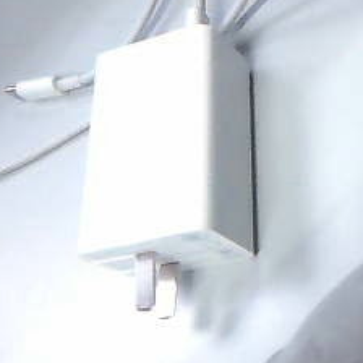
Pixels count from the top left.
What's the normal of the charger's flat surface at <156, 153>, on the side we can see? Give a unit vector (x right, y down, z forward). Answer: (-0.52, -0.33, -0.79)
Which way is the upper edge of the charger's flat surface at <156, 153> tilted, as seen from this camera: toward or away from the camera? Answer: away
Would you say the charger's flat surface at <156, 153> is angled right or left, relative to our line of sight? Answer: left
